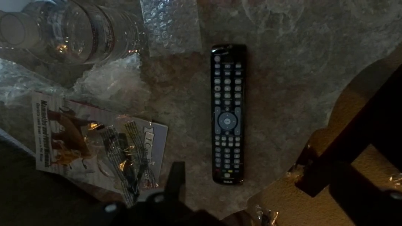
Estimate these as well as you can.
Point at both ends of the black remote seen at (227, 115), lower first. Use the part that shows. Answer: (227, 184) and (228, 44)
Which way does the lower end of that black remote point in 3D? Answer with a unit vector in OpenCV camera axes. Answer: x=0.02, y=0.97, z=0.24
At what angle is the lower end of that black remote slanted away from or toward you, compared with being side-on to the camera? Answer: 15 deg away from me
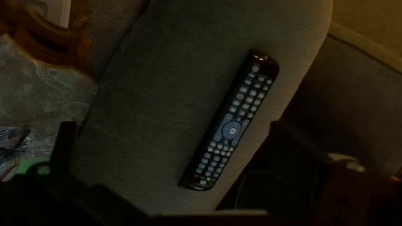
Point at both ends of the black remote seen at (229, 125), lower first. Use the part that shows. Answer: (191, 193) and (268, 56)
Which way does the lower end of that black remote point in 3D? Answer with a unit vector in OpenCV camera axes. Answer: x=-0.44, y=0.86, z=0.26
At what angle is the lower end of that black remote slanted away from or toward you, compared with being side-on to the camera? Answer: 15 deg away from me
